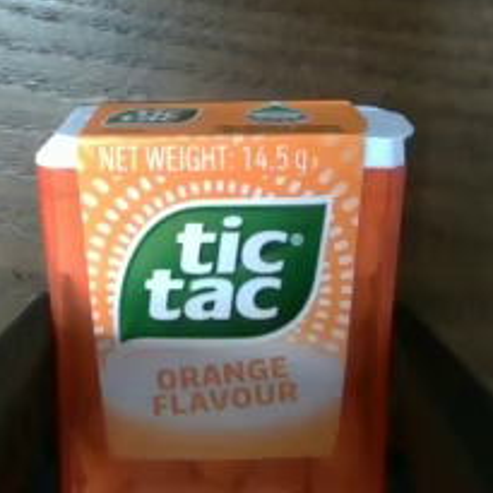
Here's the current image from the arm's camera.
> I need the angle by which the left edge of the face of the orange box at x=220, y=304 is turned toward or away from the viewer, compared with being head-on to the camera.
1 deg toward the viewer
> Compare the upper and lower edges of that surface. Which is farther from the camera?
the lower edge
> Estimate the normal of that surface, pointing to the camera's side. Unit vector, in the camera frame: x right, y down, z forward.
(0.05, 0.37, -0.93)
